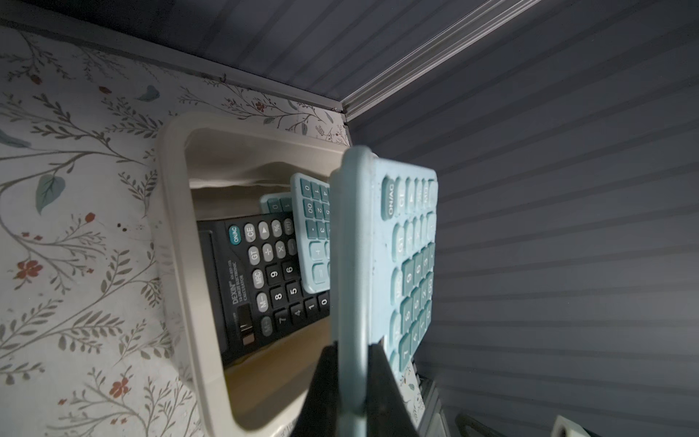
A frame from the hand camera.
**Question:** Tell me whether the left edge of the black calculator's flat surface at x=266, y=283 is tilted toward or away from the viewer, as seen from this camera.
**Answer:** Toward.

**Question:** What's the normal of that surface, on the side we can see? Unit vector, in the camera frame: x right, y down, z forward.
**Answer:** [0.63, -0.18, -0.76]

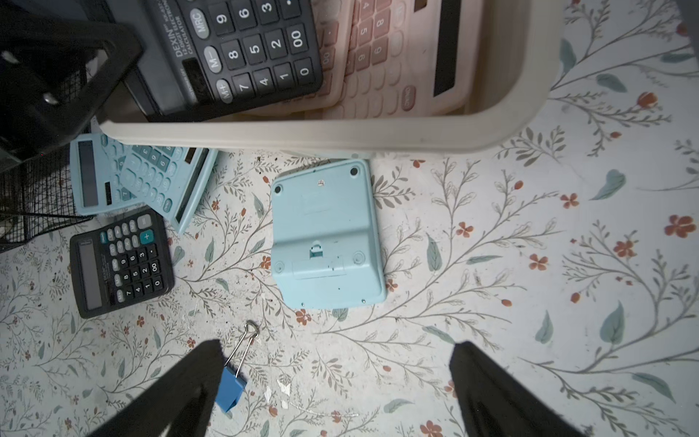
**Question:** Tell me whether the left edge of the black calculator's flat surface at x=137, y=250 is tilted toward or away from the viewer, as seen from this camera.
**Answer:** Away.

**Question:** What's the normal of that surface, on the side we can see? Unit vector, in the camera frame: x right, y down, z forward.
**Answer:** [-0.14, -0.05, -0.99]

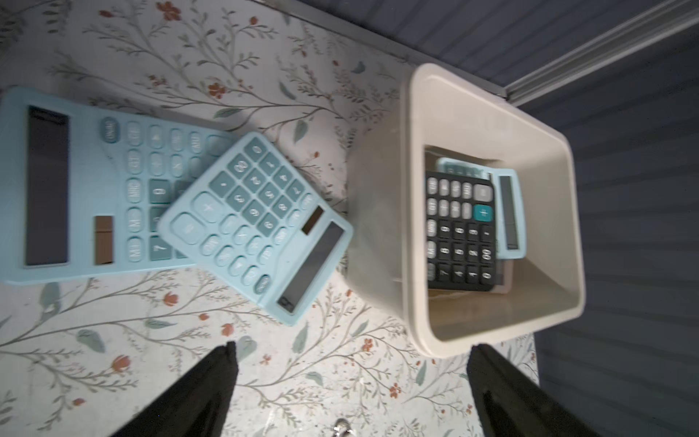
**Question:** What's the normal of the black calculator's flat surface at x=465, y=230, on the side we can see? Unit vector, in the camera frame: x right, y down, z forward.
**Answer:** [0.23, -0.11, -0.97]

